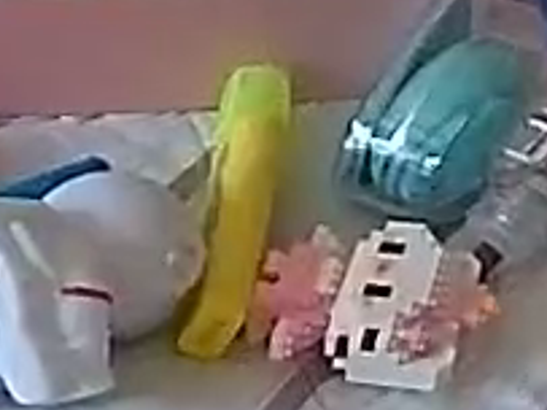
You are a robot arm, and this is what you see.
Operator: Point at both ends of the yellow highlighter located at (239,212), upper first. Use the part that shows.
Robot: (264,64) and (212,358)
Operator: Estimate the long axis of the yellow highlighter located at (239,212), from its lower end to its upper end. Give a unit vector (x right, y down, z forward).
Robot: x=0.08, y=-0.69, z=0.72
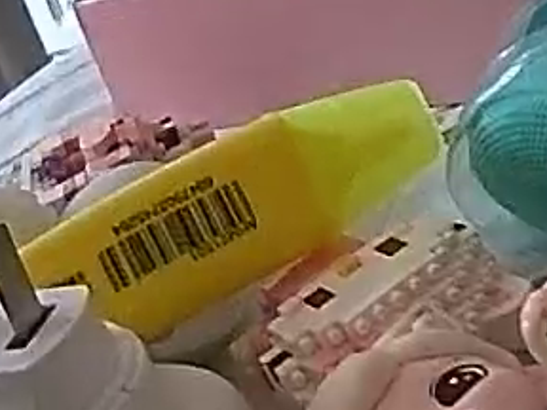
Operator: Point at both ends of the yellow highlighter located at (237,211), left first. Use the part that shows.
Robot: (46,314) and (435,115)
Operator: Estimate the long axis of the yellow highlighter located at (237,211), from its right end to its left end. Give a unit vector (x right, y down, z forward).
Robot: x=-0.87, y=0.41, z=-0.29
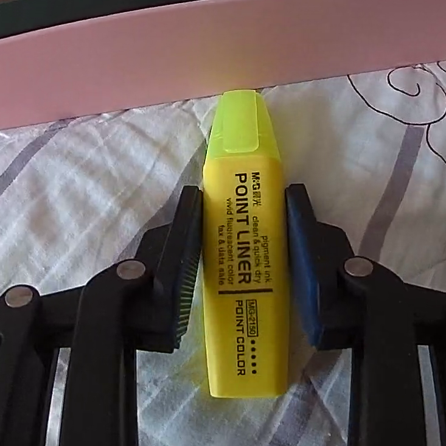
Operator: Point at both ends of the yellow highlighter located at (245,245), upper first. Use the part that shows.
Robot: (241,90) and (248,397)
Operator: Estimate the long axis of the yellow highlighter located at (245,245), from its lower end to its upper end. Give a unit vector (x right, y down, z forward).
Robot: x=0.00, y=-0.97, z=0.25
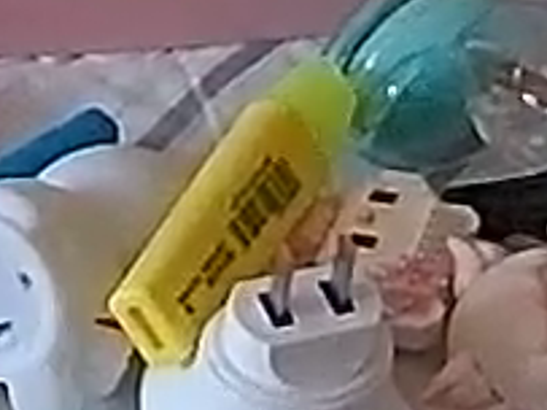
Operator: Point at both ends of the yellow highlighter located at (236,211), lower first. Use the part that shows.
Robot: (124,349) and (344,68)
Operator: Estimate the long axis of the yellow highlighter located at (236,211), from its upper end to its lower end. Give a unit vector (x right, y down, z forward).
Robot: x=-0.38, y=0.54, z=-0.75
